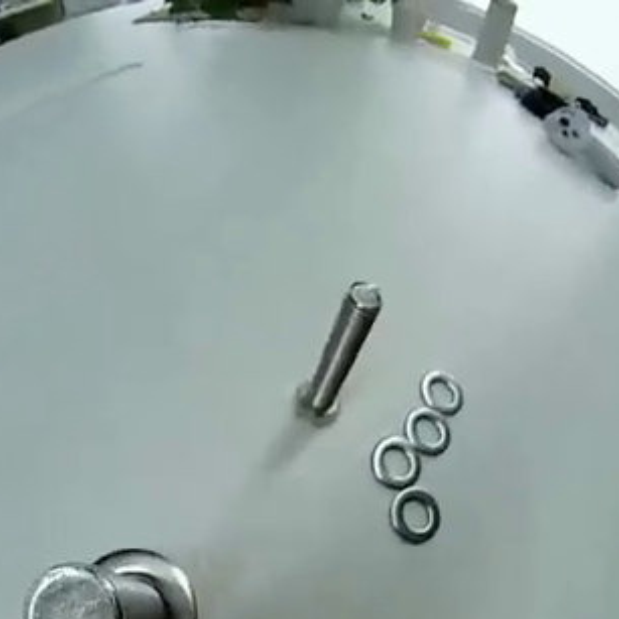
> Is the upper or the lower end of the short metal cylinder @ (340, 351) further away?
The lower end.
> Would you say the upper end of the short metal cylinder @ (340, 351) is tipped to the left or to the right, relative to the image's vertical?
To the right.
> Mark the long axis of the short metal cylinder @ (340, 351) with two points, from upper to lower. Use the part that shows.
(371, 284) and (308, 418)
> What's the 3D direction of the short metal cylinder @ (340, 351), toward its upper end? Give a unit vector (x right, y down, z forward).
[0.20, -0.64, -0.74]
